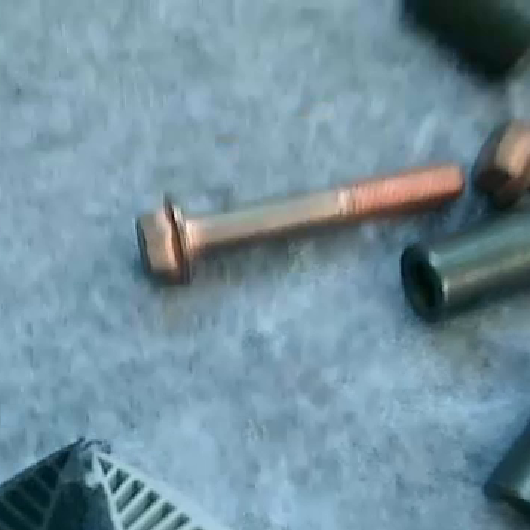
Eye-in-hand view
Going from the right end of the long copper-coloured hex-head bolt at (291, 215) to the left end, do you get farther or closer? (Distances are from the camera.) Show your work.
Ends: left (139, 247); right (465, 179)
Axis, right to left (right, down, forward): [-0.94, 0.19, -0.29]
Result: closer
